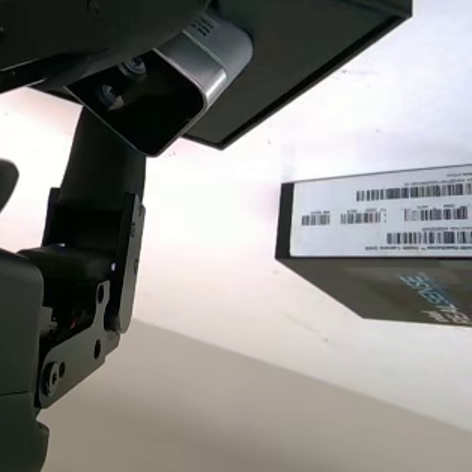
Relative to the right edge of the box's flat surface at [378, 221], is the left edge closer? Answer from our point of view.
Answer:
no
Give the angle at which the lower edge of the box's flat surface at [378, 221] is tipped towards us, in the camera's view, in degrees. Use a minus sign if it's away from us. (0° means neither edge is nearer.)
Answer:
20
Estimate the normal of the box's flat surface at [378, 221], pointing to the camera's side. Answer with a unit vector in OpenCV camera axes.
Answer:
x=-0.54, y=-0.30, z=-0.79
